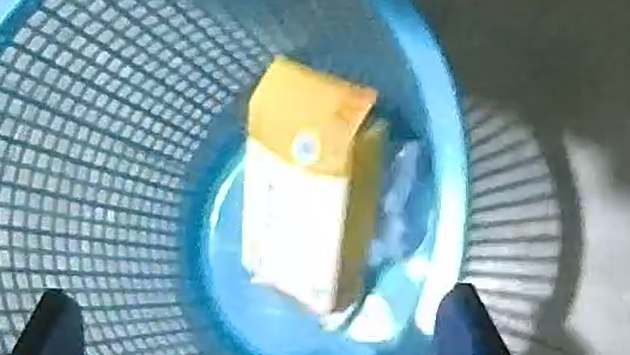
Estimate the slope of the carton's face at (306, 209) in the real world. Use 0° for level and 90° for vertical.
26 degrees
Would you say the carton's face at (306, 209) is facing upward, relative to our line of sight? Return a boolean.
False
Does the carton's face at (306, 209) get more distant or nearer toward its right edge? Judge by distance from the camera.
Nearer
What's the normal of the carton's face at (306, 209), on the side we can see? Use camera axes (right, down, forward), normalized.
(-0.51, 0.26, -0.82)
